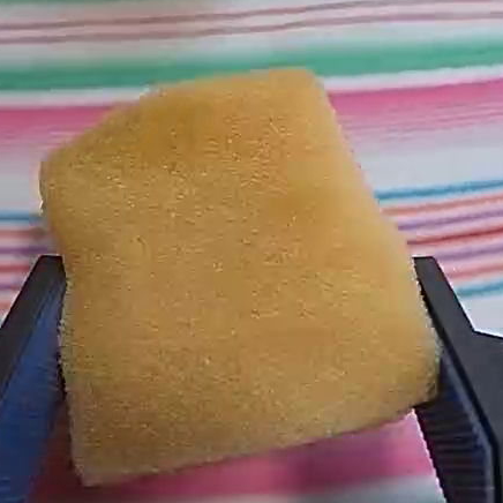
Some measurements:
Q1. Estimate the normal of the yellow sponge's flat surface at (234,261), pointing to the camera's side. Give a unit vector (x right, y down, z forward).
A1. x=-0.16, y=-0.43, z=-0.89

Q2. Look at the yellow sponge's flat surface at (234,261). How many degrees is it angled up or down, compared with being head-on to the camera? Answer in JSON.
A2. {"direction": "up", "degrees": 25}

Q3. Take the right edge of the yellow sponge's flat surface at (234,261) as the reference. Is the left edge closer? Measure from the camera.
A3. No.

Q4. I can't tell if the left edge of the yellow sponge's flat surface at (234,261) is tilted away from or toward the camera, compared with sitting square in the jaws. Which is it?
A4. Away.

